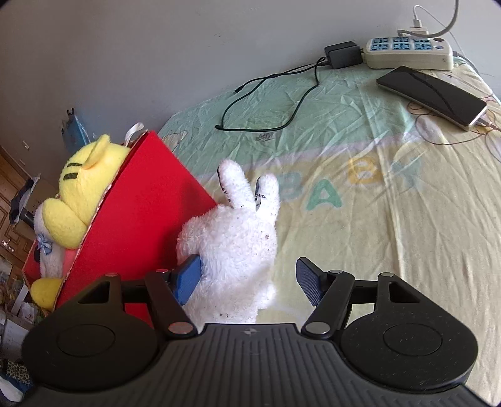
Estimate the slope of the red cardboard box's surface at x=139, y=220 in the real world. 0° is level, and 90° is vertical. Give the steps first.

Normal (right, down, forward): [0.87, -0.12, -0.47]
Up: [-0.46, -0.58, -0.67]
Result: 89 deg

